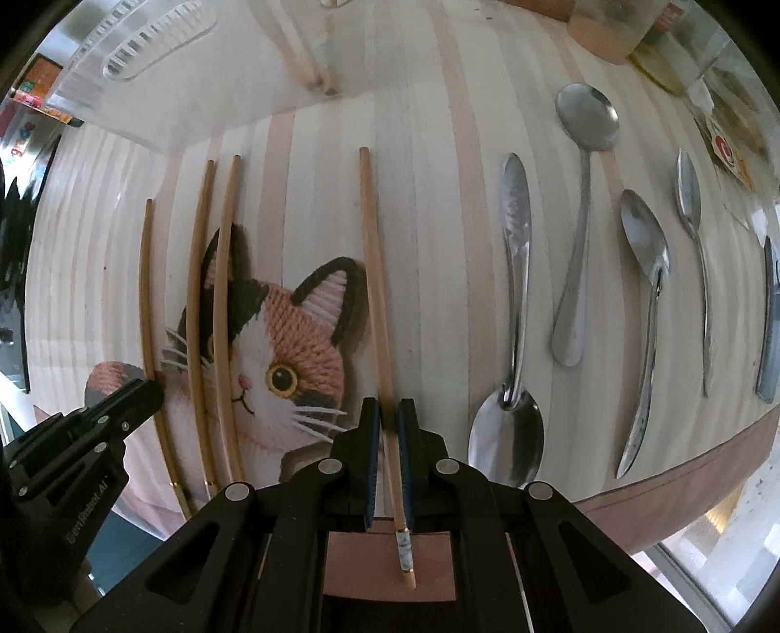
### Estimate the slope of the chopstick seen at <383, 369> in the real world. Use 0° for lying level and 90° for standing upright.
1°

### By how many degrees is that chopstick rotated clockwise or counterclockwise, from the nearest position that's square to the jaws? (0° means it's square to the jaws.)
6° counterclockwise

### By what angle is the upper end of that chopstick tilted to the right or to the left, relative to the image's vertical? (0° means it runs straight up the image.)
6° to the left

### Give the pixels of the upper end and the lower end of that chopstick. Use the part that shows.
<363, 147> and <407, 588>

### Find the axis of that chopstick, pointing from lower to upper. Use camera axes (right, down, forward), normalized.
[-0.10, -0.99, 0.04]

